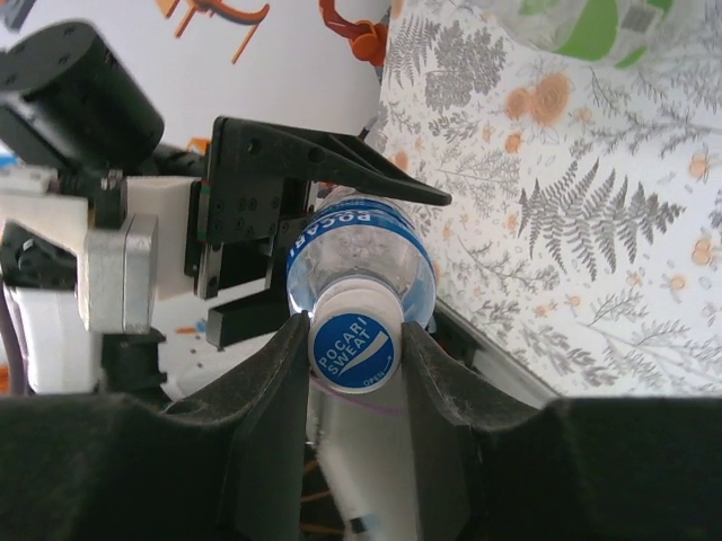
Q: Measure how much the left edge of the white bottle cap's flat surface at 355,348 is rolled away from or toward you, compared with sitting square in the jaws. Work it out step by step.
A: Normal (right, down, forward): (-0.06, 0.22, -0.97)
Line between the fingertips: (1.00, 0.00, -0.01)
Result: away from me by 3 degrees
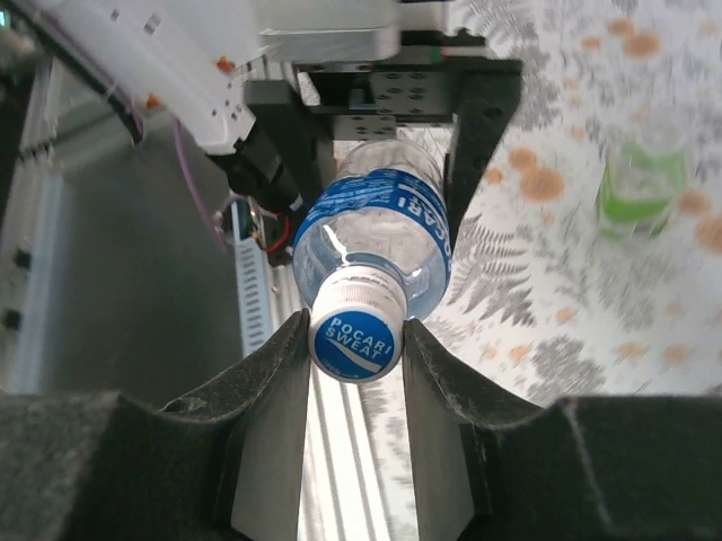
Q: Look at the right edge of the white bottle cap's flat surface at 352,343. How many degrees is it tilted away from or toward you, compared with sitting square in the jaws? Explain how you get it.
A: Normal (right, down, forward): (-0.09, 0.35, -0.93)
Line between the fingertips: (1.00, 0.00, -0.01)
Result: toward me by 5 degrees
